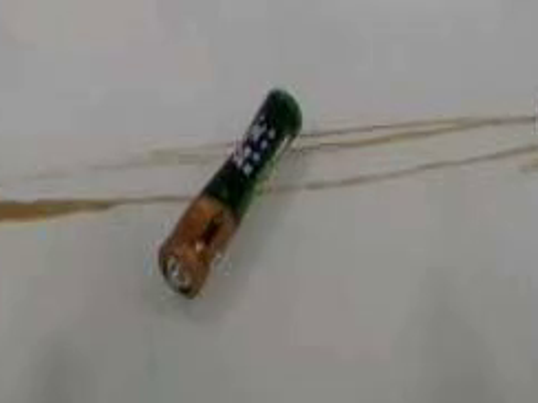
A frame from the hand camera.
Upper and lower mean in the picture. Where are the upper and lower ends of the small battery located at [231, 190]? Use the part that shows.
[293, 96] and [169, 284]
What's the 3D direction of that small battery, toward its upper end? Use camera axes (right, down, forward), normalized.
(0.54, -0.65, 0.54)
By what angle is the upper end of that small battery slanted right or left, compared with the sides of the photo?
Right by 33°.
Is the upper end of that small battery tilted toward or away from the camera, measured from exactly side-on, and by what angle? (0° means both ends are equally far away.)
Away by 32°.
